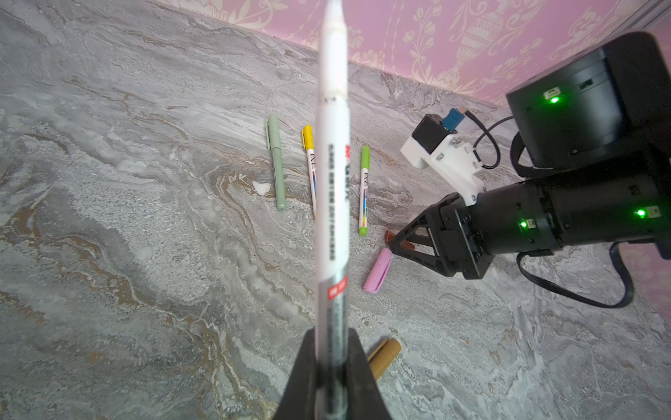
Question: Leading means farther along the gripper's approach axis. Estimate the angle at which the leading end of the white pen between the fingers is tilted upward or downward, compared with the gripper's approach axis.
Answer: 69° up

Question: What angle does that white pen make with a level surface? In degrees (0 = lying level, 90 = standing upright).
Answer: 35°

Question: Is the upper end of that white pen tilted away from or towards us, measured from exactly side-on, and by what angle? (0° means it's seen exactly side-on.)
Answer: 10° towards

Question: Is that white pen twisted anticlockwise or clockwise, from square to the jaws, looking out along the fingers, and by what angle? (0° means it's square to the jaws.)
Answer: 0°

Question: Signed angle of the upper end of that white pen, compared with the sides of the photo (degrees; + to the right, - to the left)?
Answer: 0

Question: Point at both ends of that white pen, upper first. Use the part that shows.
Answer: (x=333, y=0) and (x=332, y=419)

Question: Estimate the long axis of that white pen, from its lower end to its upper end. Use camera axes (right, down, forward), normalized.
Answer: x=0.00, y=-0.99, z=-0.11

